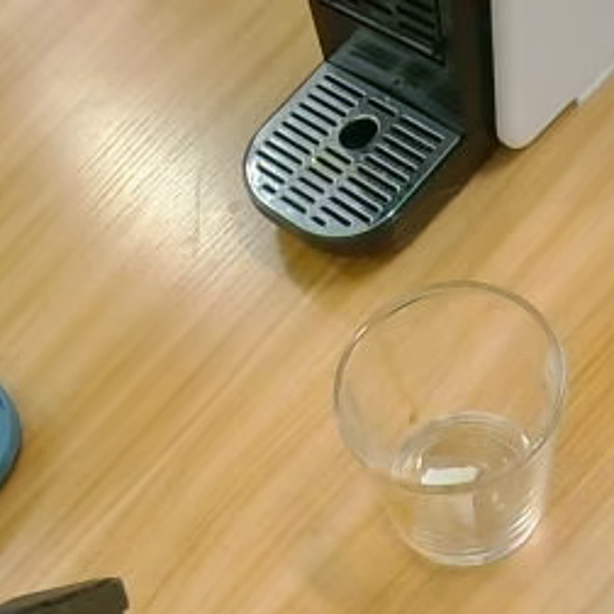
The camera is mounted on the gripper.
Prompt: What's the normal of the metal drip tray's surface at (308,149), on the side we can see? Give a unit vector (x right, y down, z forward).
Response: (-0.27, -0.58, -0.77)

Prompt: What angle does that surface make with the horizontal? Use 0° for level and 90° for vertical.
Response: 0 degrees

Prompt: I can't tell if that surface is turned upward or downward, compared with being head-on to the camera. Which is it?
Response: up

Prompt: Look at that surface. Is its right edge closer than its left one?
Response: yes

